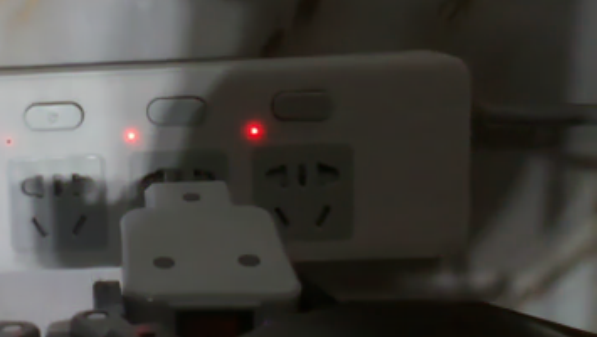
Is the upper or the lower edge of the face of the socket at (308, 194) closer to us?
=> upper
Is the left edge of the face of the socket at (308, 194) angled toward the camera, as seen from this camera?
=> yes
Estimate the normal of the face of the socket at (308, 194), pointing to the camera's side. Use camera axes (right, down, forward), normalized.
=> [0.28, 0.18, -0.94]
